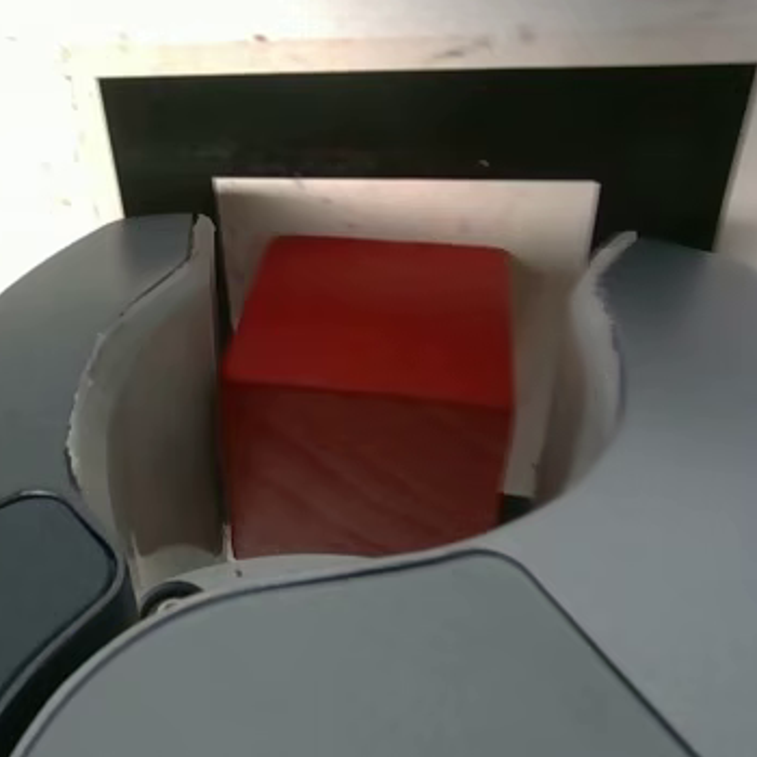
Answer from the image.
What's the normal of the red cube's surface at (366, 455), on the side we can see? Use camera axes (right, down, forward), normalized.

[-0.09, 0.54, -0.83]

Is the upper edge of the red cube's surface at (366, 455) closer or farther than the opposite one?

closer

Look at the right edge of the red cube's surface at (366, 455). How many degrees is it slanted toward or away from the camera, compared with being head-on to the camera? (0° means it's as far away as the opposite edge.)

8 degrees toward

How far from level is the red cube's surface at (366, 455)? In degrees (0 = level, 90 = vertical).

7 degrees

